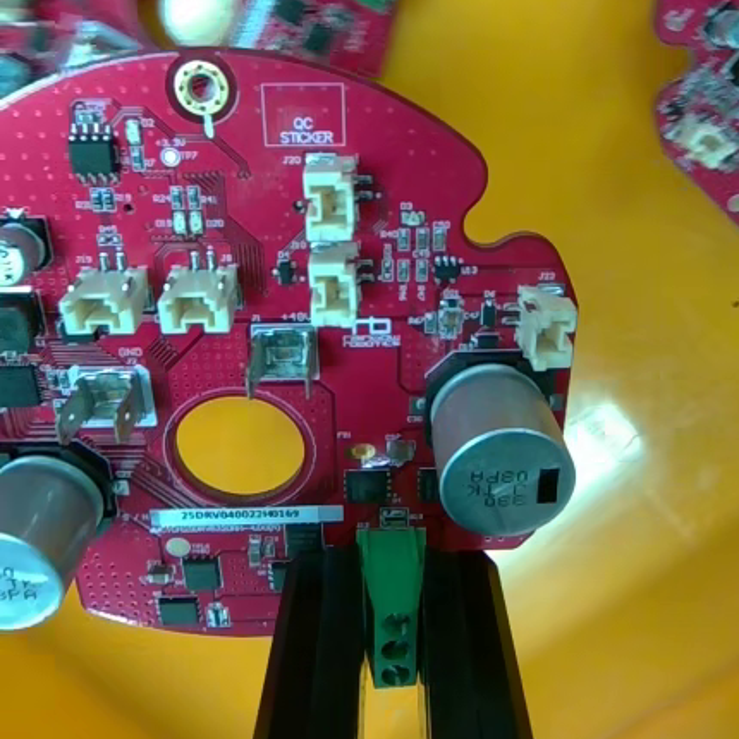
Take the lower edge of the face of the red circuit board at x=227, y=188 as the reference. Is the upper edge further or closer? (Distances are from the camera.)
Closer.
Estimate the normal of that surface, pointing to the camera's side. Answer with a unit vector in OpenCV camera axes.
x=0.03, y=0.51, z=-0.86
